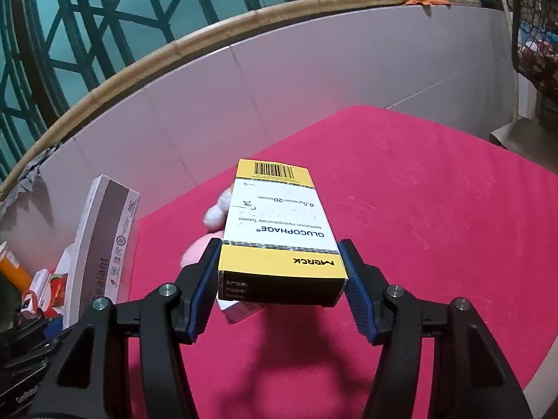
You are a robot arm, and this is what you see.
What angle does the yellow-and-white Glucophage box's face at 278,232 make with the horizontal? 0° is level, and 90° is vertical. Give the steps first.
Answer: Normal (right, down, forward): (0.11, -0.84, -0.53)
Up: (-0.34, -0.71, -0.62)
Result: 28 degrees
